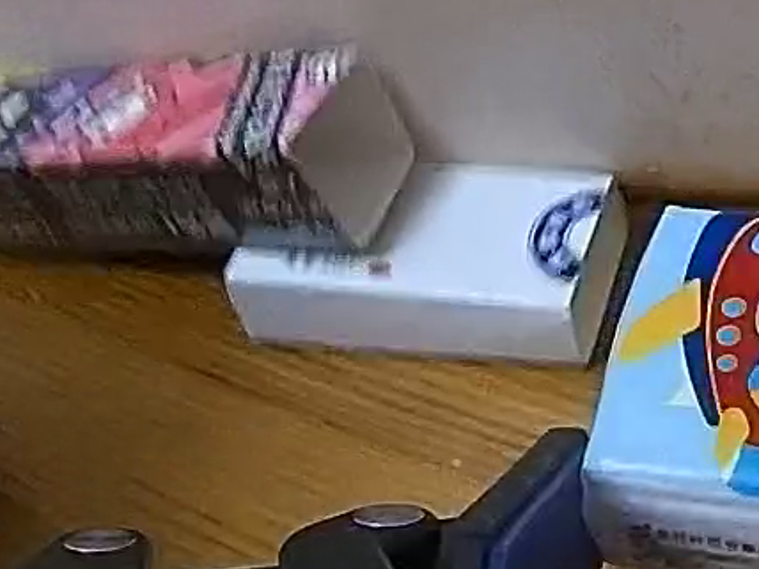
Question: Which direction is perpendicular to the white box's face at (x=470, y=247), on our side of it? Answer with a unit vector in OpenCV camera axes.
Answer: (-0.22, -0.68, -0.70)

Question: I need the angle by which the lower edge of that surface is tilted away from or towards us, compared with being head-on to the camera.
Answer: 45 degrees towards us.

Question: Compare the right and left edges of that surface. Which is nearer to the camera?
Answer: The right edge.

